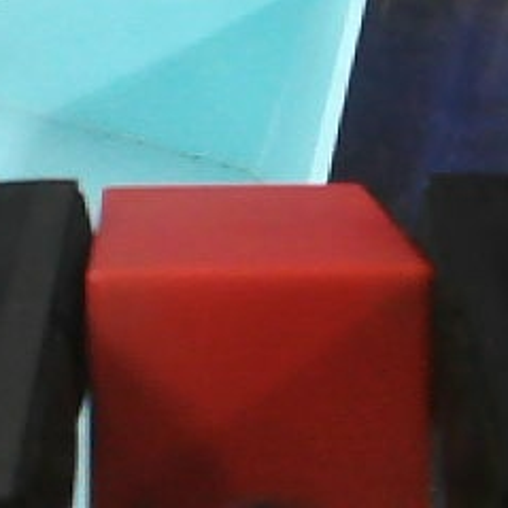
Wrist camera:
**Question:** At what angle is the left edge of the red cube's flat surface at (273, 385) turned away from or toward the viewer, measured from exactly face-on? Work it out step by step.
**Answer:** Normal (right, down, forward): [0.09, 0.46, -0.88]
Result: 7° toward the viewer

